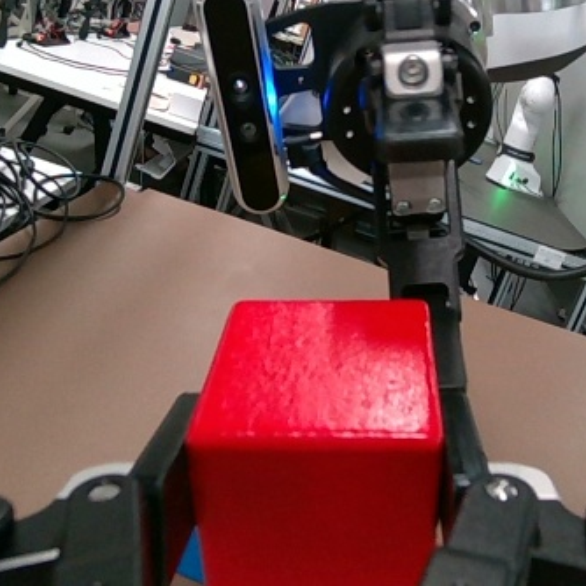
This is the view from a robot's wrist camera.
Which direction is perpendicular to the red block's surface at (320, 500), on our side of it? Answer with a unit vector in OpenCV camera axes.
x=-0.12, y=0.48, z=-0.87
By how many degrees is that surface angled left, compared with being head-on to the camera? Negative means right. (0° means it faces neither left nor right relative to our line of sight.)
6
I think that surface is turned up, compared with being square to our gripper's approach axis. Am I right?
no
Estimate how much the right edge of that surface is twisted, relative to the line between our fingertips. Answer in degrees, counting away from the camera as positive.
-1
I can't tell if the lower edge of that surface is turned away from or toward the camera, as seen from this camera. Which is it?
away
